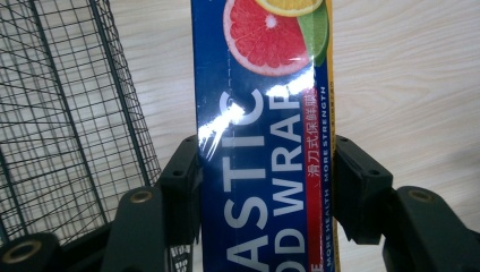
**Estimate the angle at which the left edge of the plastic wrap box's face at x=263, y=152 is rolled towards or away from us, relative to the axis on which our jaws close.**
1° away

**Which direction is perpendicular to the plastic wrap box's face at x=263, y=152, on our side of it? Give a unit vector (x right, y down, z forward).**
x=-0.01, y=-0.02, z=-1.00

